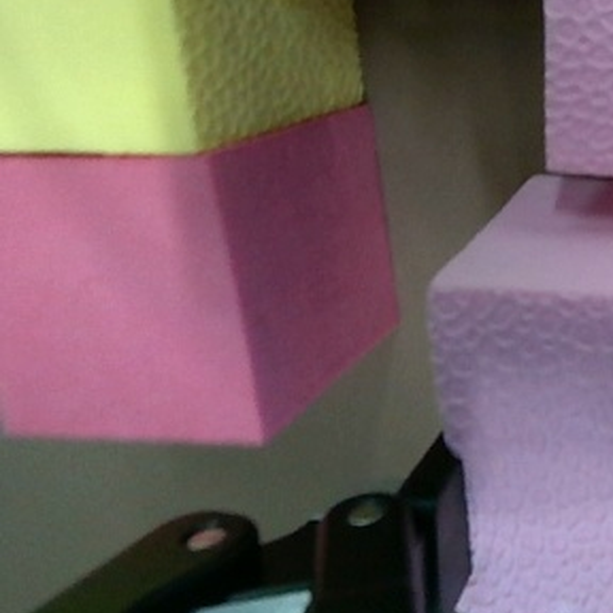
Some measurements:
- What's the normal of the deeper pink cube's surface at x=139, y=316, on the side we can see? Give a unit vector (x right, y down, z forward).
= x=-0.49, y=0.38, z=-0.79
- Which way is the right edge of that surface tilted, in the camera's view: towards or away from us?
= Towards
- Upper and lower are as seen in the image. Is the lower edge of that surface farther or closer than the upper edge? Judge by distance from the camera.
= Farther
